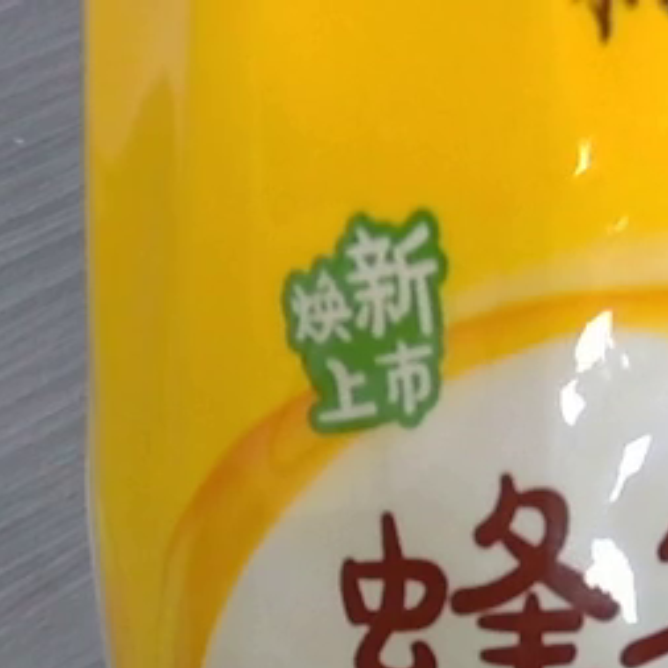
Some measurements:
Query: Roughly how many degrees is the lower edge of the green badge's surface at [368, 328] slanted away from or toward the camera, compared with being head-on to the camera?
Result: Toward by 1°
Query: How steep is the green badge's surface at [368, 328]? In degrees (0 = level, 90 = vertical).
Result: 31°
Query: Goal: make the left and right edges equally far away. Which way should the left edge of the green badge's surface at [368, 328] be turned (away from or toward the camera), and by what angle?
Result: Turn it toward the camera by 15°
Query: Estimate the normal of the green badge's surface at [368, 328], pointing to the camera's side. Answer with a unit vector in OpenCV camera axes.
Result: [-0.29, -0.01, -0.96]
